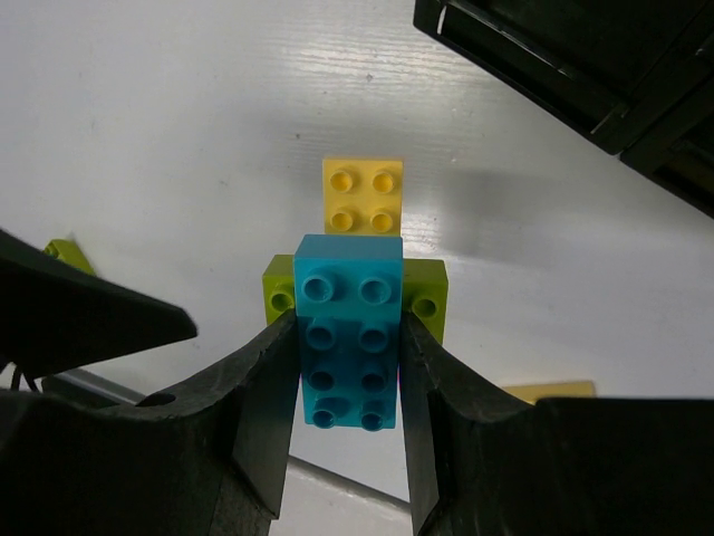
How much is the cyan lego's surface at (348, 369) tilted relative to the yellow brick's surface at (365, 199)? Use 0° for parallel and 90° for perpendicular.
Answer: 2°.
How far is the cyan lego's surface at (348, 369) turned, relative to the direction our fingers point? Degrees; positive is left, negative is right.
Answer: 0
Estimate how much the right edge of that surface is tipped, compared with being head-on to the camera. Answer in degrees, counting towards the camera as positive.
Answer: 3
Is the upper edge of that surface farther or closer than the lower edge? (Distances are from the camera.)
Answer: Closer.
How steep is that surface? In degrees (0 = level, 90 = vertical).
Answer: 23°.
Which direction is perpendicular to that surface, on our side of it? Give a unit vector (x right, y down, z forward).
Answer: (-0.02, 0.42, -0.91)
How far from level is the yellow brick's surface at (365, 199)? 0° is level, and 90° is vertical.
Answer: 23°.
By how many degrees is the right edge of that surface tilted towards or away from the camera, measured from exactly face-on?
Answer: 2° towards.
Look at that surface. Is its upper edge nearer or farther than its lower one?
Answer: Nearer.
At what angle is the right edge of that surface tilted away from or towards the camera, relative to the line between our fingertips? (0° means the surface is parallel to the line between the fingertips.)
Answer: 1° towards.
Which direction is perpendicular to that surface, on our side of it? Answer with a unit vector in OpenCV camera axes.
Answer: (-0.04, 0.43, -0.90)
